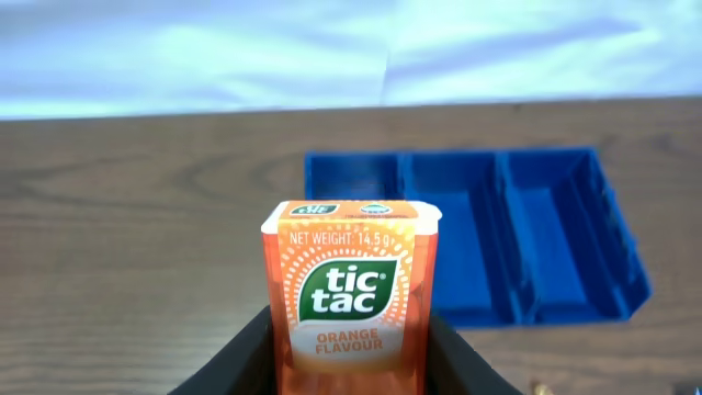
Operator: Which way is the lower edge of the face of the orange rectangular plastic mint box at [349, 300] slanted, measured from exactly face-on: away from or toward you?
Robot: away
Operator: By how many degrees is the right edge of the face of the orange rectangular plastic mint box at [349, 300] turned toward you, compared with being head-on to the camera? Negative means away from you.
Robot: -1
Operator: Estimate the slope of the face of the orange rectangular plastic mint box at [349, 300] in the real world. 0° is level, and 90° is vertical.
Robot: 40 degrees
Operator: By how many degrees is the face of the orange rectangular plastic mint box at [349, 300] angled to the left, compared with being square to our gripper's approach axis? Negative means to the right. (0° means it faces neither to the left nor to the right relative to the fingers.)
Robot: -4
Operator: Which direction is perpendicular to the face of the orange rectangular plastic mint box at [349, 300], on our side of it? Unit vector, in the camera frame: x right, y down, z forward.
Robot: x=0.03, y=0.23, z=-0.97
